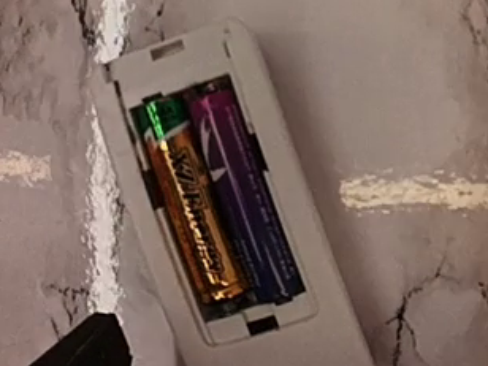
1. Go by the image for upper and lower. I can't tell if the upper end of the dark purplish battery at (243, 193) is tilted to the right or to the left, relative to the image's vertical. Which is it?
left
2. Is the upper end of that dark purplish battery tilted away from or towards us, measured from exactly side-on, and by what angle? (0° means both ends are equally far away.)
2° towards
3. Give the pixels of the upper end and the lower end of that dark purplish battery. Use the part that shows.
(204, 84) and (285, 300)
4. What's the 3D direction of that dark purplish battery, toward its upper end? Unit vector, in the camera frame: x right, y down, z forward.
(-0.34, -0.94, -0.01)
